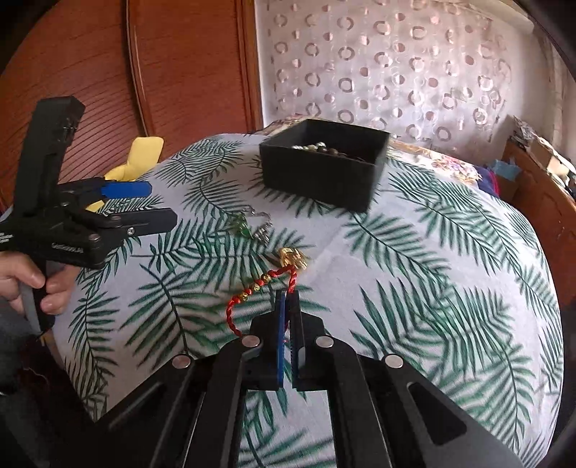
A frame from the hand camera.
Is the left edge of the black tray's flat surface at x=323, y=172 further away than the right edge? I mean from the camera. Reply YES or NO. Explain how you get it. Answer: Normal (right, down, forward): x=-0.48, y=0.64, z=-0.60
Result: YES
